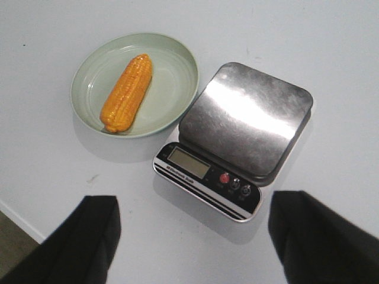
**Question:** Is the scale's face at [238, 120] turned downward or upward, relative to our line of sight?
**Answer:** up

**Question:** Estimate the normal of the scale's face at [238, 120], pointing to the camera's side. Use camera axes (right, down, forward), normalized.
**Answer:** x=-0.11, y=-0.44, z=-0.89

